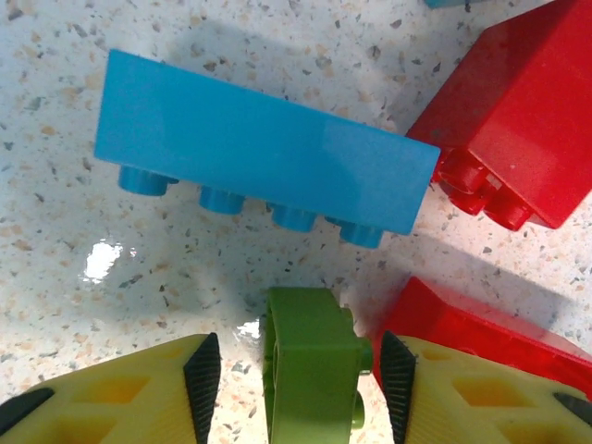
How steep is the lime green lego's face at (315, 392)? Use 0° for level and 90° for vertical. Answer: 1°.
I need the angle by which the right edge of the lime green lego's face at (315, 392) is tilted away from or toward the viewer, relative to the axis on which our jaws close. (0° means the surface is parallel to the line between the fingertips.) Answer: 8° away.
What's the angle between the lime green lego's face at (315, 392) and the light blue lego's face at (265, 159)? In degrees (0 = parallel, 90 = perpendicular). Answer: 1°.
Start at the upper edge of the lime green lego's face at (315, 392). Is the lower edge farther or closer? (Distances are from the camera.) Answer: Farther.
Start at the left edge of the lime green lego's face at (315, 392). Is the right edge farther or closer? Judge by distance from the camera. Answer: Farther.
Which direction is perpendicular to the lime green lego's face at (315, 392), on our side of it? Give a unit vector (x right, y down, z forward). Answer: [0.12, 0.25, -0.96]
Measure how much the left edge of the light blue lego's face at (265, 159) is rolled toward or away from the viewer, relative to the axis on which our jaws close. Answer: 9° toward.
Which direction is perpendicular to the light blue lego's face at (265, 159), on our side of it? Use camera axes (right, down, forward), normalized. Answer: [0.13, 0.27, -0.96]
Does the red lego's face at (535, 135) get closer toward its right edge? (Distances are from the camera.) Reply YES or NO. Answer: NO
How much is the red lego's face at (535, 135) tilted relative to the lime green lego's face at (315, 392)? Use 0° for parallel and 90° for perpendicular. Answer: 1°.
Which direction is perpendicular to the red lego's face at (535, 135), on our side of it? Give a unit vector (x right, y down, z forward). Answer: [0.13, 0.26, -0.96]
